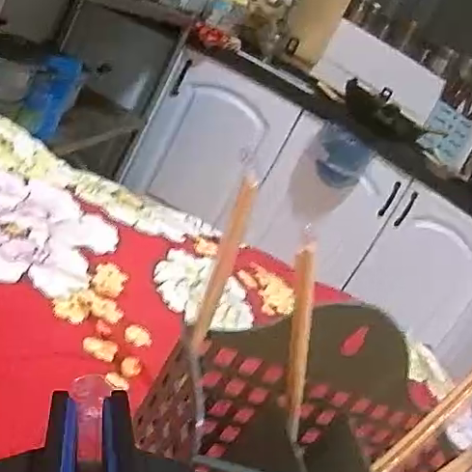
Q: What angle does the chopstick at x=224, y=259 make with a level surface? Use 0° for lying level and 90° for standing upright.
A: 76 deg
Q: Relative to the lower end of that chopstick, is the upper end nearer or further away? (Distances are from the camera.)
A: nearer
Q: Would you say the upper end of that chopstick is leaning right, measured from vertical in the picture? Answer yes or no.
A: yes
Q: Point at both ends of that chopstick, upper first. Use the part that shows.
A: x=253, y=172 and x=194, y=346
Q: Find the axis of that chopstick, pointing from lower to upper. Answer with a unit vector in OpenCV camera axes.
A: x=0.31, y=-0.92, z=-0.23
